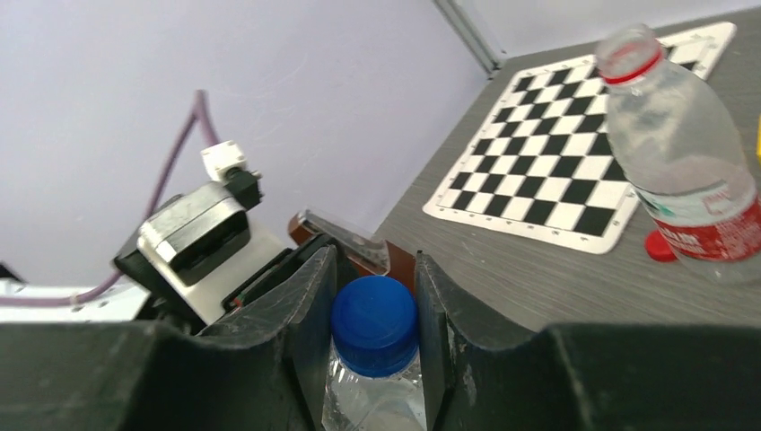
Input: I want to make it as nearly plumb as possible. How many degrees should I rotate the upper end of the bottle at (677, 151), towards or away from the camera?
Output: Turn it 9° towards the camera
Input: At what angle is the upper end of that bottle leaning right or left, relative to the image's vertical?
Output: 25° left
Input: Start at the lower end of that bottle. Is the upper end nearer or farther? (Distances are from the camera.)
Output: Nearer
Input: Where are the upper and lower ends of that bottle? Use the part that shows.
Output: (621, 30) and (738, 283)
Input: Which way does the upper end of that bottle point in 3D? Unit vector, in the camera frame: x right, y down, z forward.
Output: x=-0.63, y=-0.69, z=-0.36
